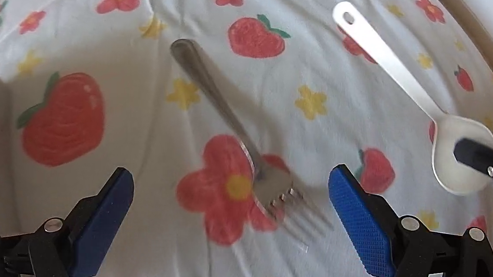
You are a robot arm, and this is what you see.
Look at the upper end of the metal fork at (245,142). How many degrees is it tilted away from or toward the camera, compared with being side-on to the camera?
away by 18 degrees
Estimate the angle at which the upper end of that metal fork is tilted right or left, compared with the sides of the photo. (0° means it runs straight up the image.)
left by 33 degrees
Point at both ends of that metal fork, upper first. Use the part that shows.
(178,39) and (313,244)
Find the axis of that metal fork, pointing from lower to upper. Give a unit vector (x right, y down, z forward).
[-0.53, -0.81, 0.26]
